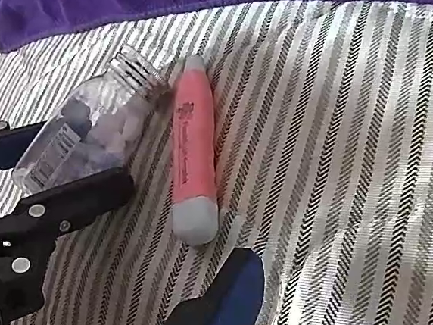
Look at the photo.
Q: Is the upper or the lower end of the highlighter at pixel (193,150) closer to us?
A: lower
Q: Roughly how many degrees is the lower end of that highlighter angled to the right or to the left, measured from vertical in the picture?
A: 0°
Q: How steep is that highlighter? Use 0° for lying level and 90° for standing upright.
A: 1°
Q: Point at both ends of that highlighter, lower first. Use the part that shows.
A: (197,245) and (195,55)
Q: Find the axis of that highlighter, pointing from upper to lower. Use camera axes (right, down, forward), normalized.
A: x=0.04, y=0.84, z=-0.54
